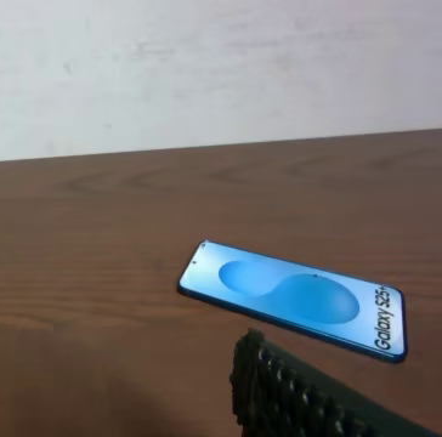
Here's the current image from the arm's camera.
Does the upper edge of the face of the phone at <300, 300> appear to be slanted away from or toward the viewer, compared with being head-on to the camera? Away.
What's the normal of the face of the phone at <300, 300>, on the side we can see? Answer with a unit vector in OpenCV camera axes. (0.09, -0.80, -0.59)
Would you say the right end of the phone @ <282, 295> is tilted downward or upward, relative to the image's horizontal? Down.
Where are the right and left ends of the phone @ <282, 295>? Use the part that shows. <412, 333> and <183, 265>
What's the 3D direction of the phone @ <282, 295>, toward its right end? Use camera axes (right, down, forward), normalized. (0.96, 0.23, -0.16)
